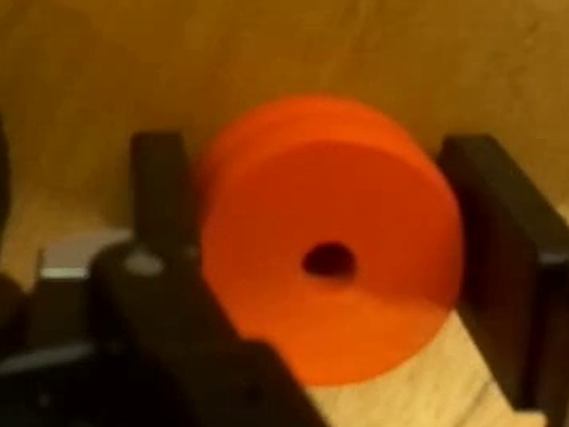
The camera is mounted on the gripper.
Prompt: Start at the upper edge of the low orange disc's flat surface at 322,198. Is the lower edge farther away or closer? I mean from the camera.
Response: farther away

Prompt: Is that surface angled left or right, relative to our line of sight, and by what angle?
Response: right by 10°

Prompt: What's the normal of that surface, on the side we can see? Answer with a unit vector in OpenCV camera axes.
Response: (0.13, 0.38, -0.91)

